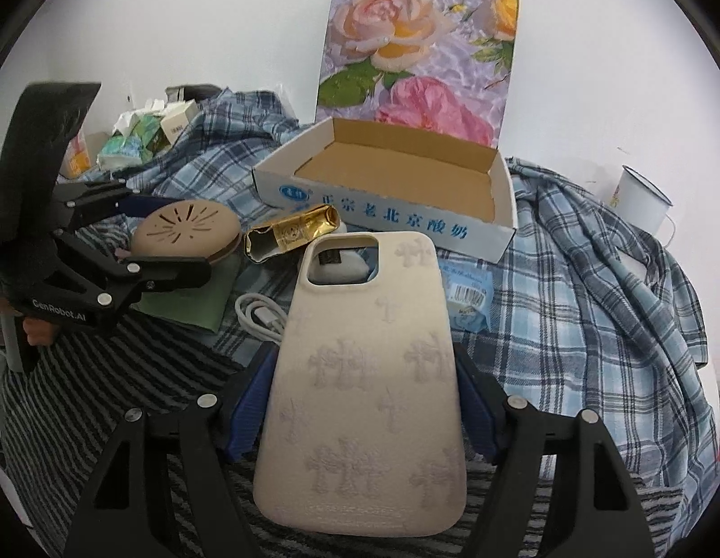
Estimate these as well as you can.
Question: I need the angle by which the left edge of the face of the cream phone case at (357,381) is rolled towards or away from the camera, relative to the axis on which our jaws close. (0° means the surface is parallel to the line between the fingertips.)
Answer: away from the camera by 6°

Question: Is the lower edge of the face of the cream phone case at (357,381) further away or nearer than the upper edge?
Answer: nearer

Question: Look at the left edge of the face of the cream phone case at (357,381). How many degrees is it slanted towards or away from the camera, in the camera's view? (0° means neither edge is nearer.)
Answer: away from the camera by 6°

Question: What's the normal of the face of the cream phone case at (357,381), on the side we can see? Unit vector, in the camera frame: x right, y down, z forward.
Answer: [-0.10, -0.67, -0.73]

